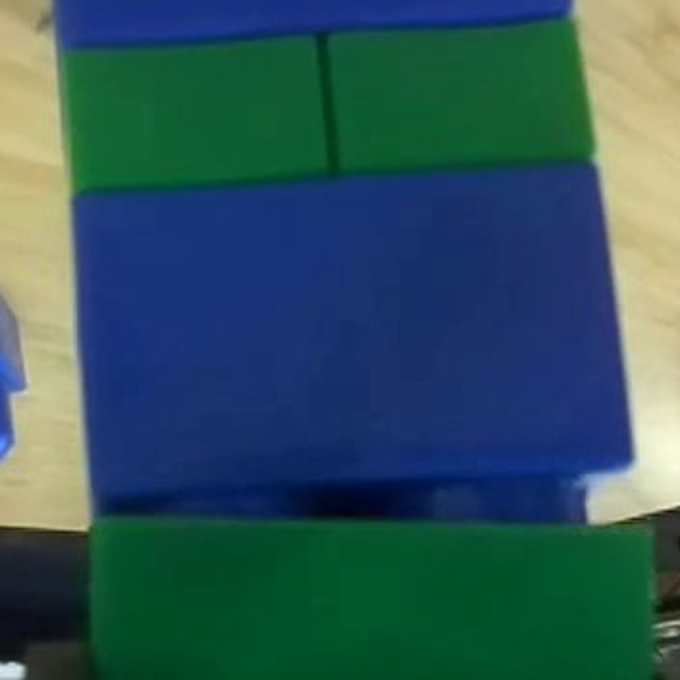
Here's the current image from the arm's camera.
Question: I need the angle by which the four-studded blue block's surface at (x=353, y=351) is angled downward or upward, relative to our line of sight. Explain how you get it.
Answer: Normal (right, down, forward): [0.08, -0.30, -0.95]
Result: upward by 17 degrees

